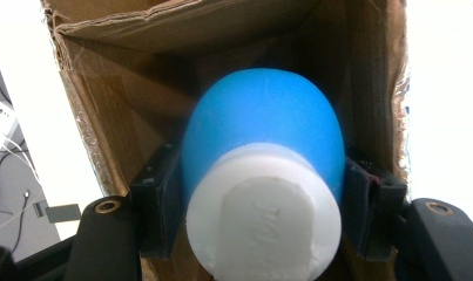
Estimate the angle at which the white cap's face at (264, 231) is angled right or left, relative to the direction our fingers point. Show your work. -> Normal (right, down, forward): [-0.06, 0.14, -0.99]
Fingers: [-0.02, -0.30, 0.95]
Result: Left by 5°
